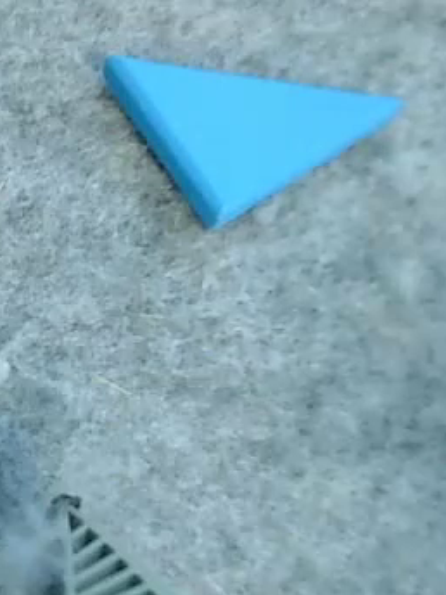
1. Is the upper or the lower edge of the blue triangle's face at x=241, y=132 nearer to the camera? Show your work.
Normal (right, down, forward): (0.26, -0.27, -0.93)
Result: lower
